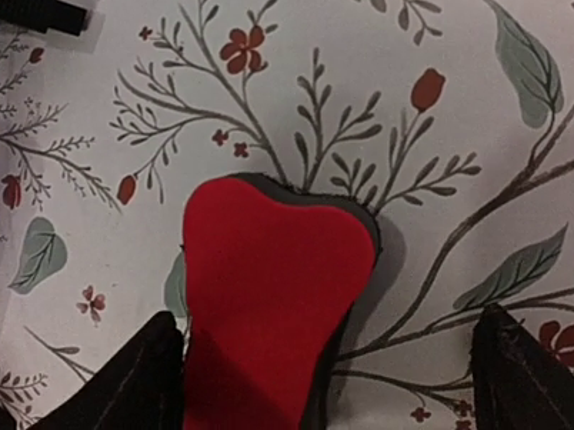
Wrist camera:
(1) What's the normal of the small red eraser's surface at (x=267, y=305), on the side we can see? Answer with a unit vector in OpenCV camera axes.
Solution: [-0.25, 0.16, -0.95]
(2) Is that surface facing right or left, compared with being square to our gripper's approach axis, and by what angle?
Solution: 12 degrees left
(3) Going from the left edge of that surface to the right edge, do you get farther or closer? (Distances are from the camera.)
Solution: Closer
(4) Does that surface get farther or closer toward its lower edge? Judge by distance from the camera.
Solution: Farther
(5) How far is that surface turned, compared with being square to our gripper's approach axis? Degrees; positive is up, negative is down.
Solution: 31
